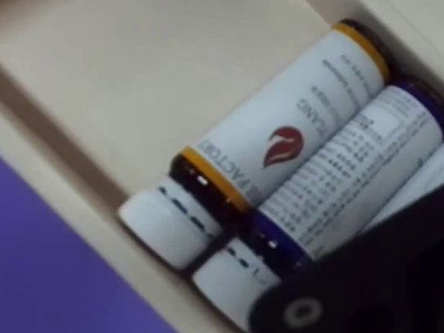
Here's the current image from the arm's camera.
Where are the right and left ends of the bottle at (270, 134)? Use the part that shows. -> (377, 39) and (146, 245)
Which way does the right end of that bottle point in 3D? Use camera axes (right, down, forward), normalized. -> (0.72, -0.68, 0.08)
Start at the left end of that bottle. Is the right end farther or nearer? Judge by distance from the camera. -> Farther.
